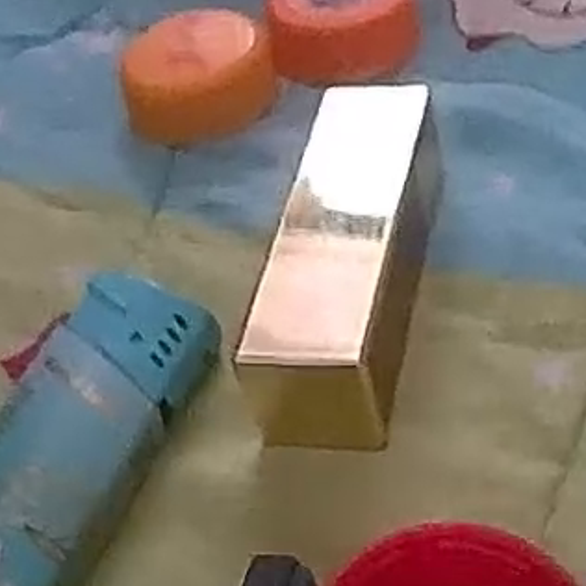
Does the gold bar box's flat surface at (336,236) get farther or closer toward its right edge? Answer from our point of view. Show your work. Normal (right, down, forward): x=-0.19, y=-0.69, z=-0.70
Result: closer
